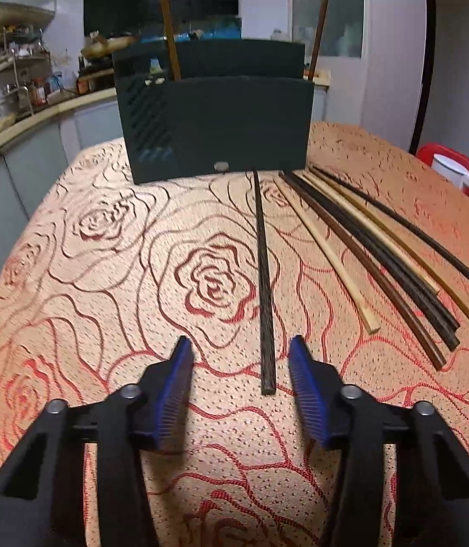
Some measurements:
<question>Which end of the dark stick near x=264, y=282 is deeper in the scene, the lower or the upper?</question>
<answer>Upper</answer>
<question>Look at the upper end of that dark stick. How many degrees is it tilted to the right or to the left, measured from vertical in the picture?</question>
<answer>3° left</answer>
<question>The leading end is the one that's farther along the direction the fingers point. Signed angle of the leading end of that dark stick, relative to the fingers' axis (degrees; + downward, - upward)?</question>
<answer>-31</answer>
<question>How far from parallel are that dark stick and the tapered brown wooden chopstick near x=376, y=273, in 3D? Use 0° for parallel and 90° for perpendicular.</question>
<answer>19°</answer>
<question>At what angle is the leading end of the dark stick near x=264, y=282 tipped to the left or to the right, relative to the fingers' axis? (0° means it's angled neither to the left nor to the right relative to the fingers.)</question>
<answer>2° right</answer>
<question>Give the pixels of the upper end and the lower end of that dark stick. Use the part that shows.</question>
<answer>x=255, y=170 and x=269, y=395</answer>
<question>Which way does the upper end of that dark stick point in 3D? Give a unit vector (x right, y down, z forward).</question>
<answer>x=0.04, y=-0.71, z=0.71</answer>
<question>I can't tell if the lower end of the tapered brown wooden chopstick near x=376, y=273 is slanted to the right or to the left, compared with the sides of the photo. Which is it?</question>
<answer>Right</answer>
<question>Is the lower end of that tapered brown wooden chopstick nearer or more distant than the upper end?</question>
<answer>Nearer</answer>
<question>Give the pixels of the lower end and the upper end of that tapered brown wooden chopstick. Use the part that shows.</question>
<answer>x=443, y=368 and x=296, y=187</answer>
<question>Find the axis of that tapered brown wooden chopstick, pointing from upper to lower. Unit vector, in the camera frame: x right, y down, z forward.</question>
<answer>x=0.29, y=0.68, z=-0.67</answer>
